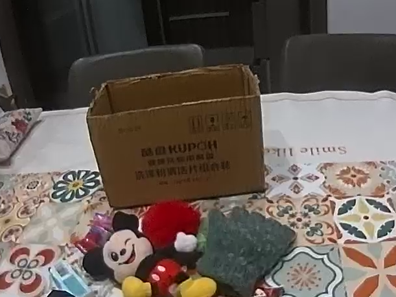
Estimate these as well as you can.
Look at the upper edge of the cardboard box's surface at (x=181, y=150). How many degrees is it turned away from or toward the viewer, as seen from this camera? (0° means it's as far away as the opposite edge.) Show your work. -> Normal (right, down, forward): [0.01, 0.50, -0.87]
Result: 30 degrees toward
